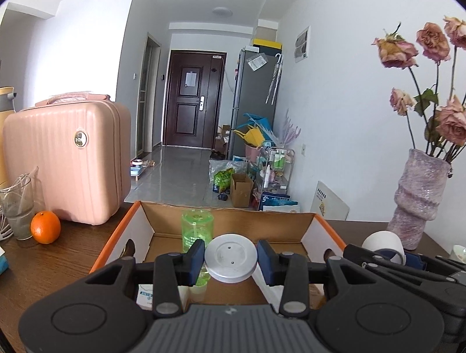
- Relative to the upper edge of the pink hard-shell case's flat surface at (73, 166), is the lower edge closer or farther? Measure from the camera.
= farther
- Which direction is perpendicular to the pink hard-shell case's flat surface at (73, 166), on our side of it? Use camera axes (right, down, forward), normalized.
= [0.12, 0.34, -0.93]
